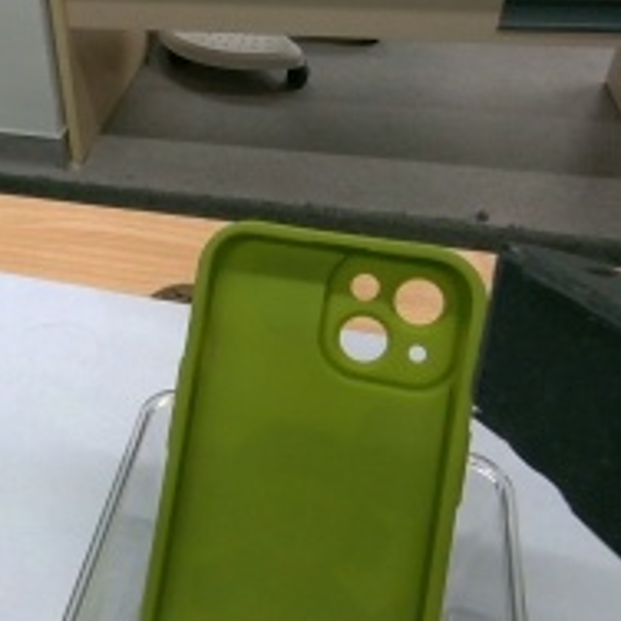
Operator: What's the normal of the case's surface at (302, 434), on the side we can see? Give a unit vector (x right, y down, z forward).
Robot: x=0.01, y=0.01, z=-1.00
